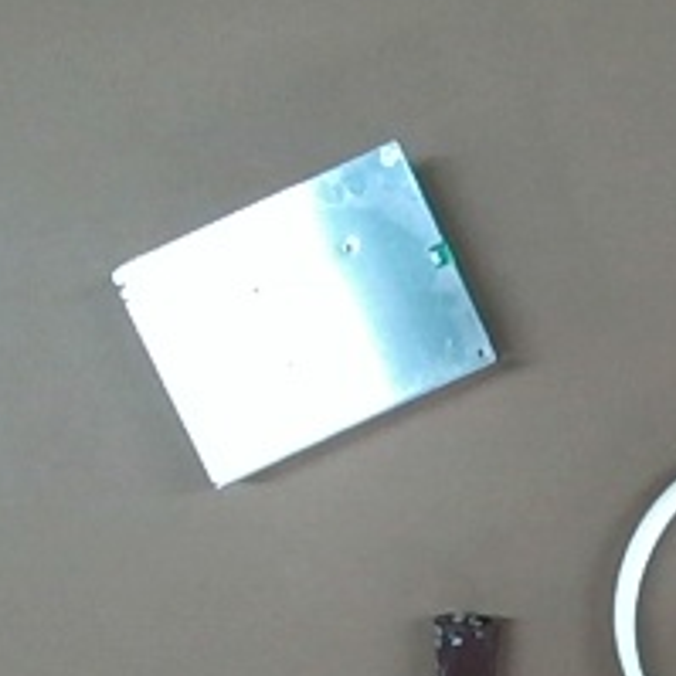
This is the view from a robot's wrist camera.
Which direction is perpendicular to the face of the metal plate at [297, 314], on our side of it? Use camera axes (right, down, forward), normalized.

(-0.14, -0.01, -0.99)

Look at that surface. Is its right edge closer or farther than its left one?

closer

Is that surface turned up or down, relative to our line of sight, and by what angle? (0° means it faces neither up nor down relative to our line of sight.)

up by 2 degrees

